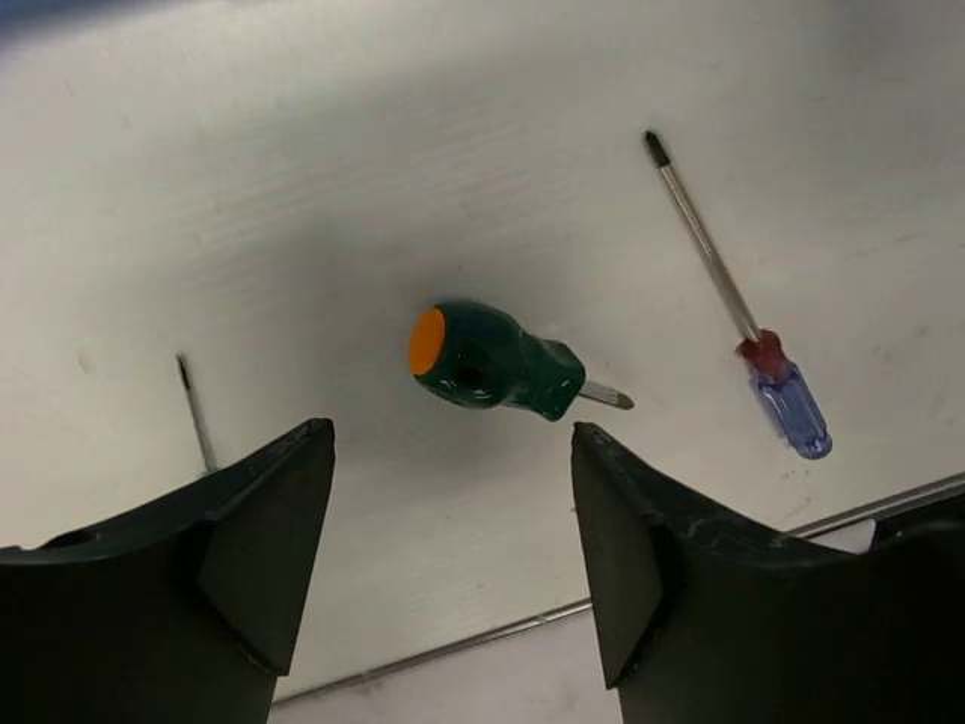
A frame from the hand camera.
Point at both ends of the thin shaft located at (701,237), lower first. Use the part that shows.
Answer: (754,342) and (647,132)
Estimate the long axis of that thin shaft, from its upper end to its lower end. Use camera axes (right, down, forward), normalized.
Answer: x=0.57, y=0.62, z=0.54
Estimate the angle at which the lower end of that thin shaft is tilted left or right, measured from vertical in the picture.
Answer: Right by 27 deg.
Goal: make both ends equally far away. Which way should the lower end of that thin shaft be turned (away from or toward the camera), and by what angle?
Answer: Turn it toward the camera by 36 deg.
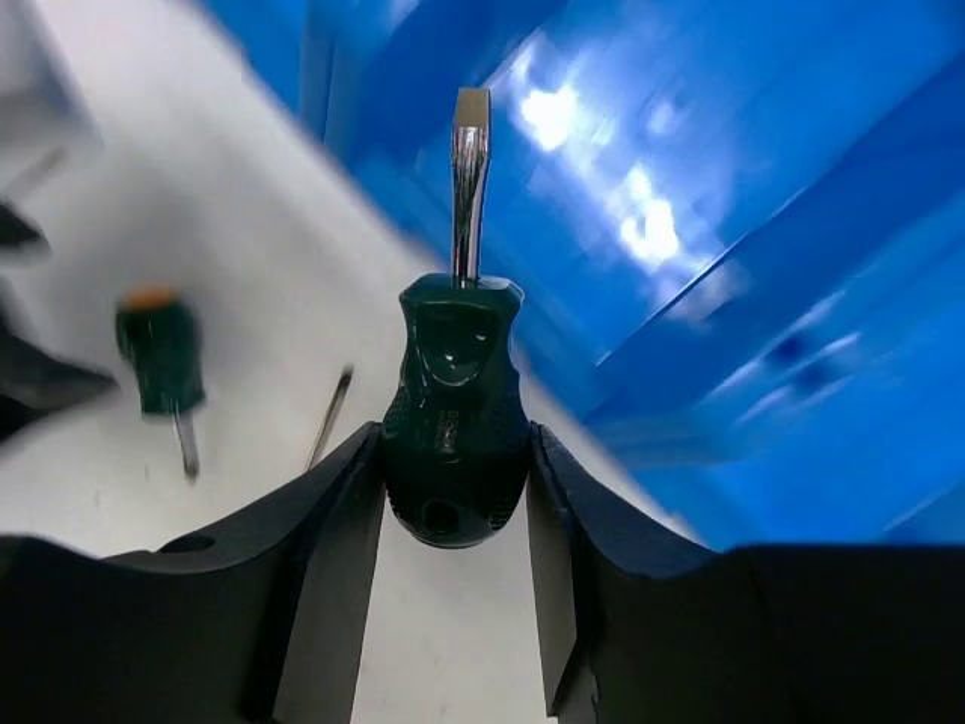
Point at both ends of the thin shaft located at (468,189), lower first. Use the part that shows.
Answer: (462,282) and (475,88)
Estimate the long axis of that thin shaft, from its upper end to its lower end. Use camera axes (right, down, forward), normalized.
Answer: x=-0.07, y=0.97, z=0.24
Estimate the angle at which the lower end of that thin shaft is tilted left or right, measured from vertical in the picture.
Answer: Left by 4 deg.
